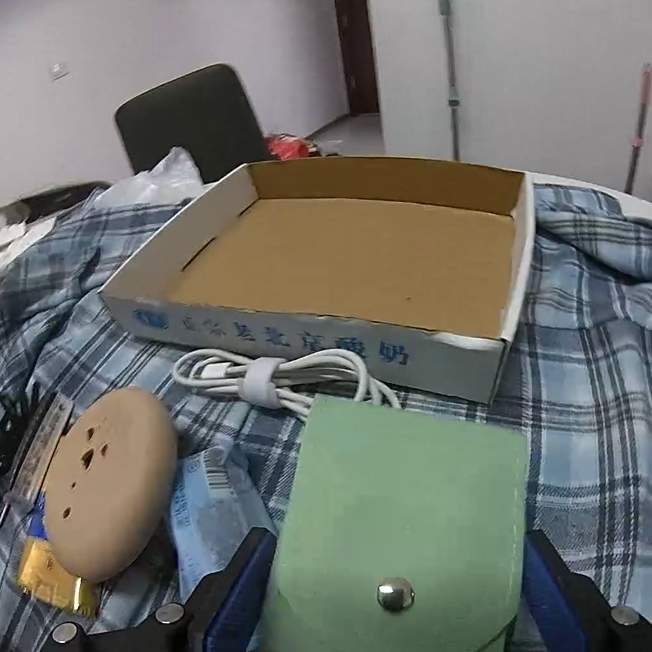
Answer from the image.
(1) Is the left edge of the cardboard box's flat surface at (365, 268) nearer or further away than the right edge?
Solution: further away
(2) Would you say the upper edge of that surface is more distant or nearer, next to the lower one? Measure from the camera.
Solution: more distant
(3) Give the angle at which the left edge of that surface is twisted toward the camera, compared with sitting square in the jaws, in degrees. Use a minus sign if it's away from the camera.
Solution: -4
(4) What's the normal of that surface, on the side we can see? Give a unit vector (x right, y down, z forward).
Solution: (-0.20, -0.71, -0.67)
